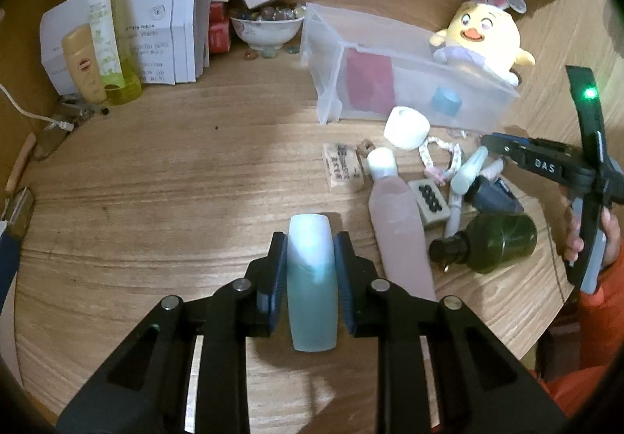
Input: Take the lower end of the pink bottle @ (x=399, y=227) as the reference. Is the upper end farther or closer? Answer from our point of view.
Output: Farther
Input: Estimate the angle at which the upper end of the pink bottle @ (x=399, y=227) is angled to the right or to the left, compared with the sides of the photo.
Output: 15 degrees left
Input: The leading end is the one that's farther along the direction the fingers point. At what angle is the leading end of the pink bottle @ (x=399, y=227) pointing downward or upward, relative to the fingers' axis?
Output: 40 degrees up
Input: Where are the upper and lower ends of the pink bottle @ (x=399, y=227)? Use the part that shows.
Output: (x=374, y=149) and (x=417, y=306)
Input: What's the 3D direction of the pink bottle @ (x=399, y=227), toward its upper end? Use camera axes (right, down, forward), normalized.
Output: (-0.11, -0.90, 0.43)
